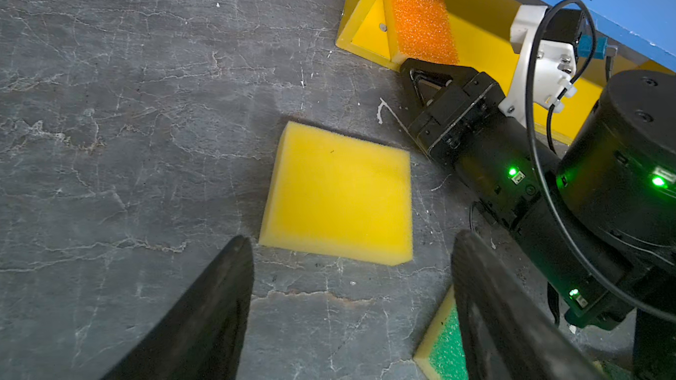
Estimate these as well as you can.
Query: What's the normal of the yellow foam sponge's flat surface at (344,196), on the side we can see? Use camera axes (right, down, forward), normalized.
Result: [0.35, -0.24, -0.90]
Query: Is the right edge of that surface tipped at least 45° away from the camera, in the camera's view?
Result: No.
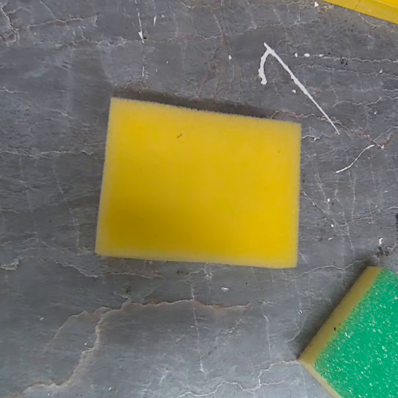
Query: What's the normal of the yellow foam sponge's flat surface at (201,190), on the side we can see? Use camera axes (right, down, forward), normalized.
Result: [0.17, -0.18, -0.97]
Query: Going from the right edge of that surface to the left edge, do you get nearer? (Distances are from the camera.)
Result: Yes.
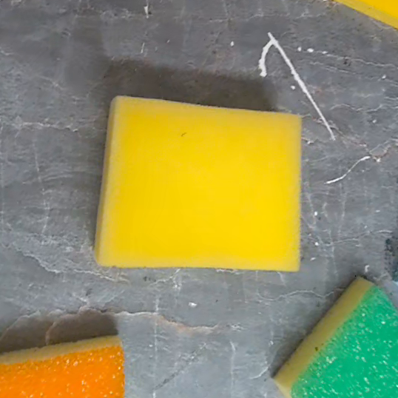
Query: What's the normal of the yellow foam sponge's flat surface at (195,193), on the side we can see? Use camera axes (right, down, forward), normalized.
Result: [0.29, 0.08, -0.95]
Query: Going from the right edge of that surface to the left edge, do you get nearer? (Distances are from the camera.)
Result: Yes.
